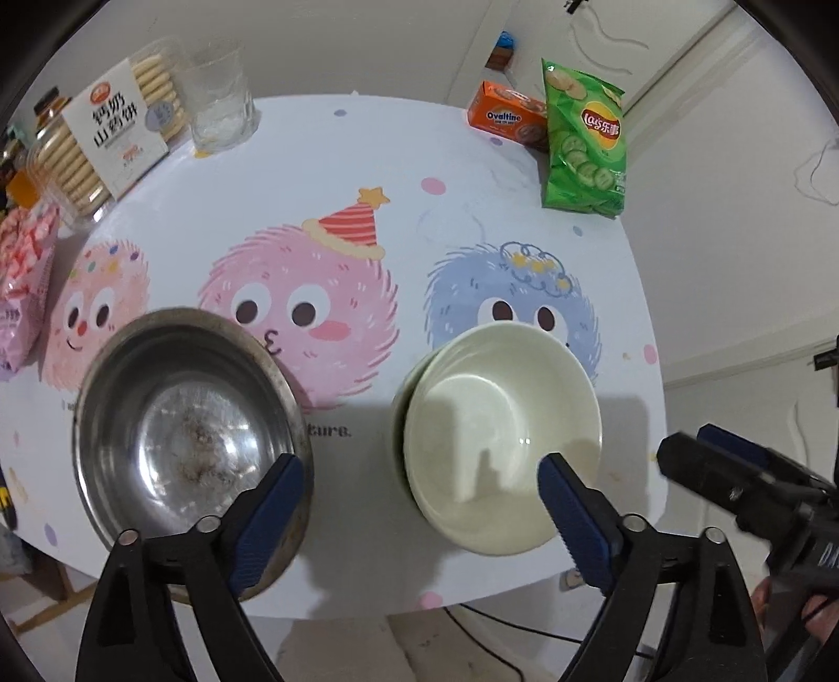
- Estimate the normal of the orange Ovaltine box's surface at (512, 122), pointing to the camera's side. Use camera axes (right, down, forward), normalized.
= [-0.11, 0.95, -0.30]
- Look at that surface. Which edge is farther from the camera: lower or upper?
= Lower.
